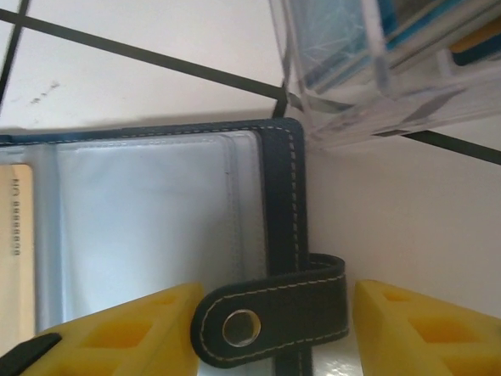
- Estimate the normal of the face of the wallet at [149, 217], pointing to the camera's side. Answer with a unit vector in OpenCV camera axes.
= x=-0.22, y=0.03, z=-0.97
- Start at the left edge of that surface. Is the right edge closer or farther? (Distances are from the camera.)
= closer
